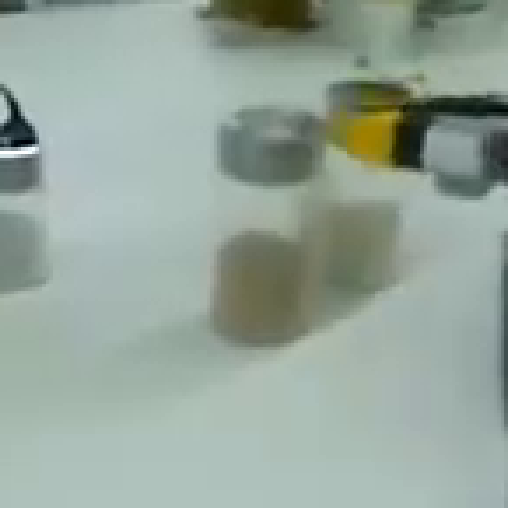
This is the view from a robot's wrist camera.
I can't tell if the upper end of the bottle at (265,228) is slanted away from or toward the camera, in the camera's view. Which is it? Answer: Toward.
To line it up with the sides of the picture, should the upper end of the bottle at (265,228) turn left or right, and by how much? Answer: Turn it 2 degrees left.
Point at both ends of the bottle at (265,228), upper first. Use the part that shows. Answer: (267,110) and (260,344)
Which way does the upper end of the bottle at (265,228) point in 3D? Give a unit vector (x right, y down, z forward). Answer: x=0.02, y=-0.88, z=-0.47
